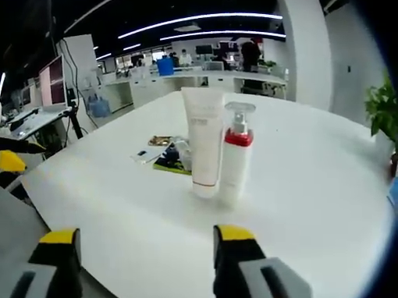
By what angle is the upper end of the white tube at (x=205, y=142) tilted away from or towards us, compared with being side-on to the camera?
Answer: 26 deg towards.
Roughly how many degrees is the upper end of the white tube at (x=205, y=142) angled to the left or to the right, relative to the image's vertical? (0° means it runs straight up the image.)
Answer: 0 deg.
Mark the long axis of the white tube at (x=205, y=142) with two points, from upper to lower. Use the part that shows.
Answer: (x=203, y=86) and (x=203, y=197)
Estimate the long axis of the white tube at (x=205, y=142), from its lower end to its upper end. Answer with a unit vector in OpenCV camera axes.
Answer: [-0.01, -0.90, -0.43]
